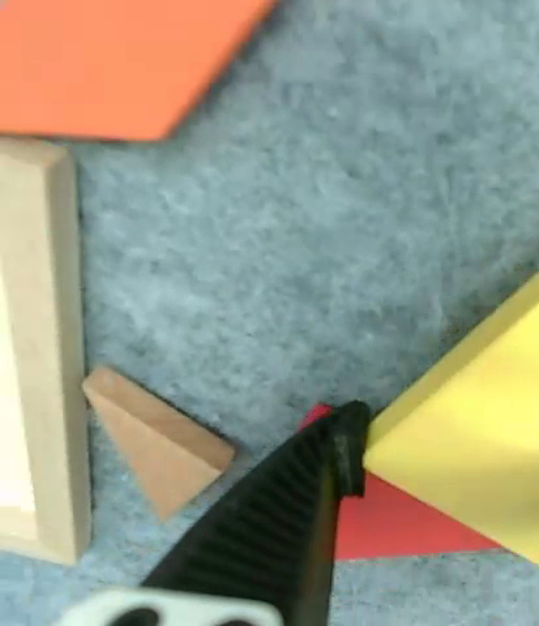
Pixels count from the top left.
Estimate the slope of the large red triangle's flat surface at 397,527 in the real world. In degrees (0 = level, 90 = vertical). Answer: 1°
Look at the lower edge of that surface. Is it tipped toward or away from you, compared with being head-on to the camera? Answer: Away
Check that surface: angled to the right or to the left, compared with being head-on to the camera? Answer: Left
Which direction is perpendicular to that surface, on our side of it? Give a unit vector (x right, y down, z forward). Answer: x=-0.29, y=0.56, z=-0.78
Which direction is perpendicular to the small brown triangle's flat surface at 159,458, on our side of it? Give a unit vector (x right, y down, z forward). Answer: x=-0.38, y=0.57, z=-0.73
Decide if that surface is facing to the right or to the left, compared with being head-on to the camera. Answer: Left
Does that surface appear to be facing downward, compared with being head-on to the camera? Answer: Yes
